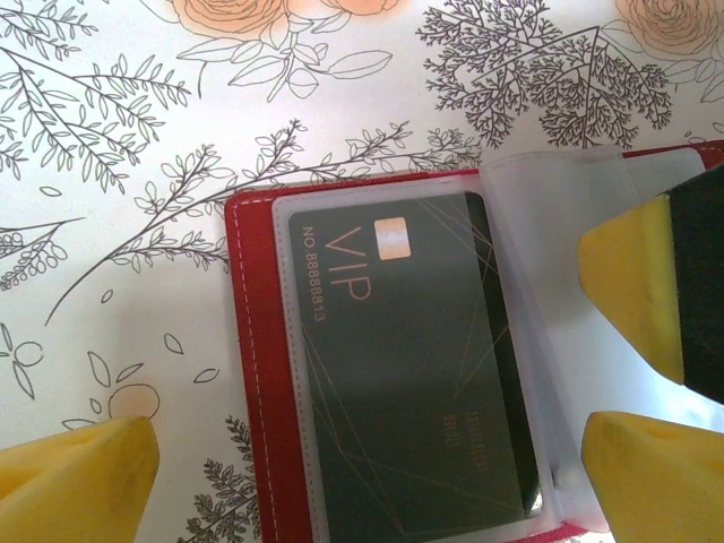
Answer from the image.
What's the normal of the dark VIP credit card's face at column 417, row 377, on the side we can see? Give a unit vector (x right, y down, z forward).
(0.09, -0.17, -0.98)
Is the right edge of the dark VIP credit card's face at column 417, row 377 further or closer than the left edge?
further
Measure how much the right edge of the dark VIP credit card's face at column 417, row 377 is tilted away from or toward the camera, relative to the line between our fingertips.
away from the camera by 7°
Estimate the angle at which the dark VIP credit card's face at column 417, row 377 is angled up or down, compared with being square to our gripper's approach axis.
up by 36°
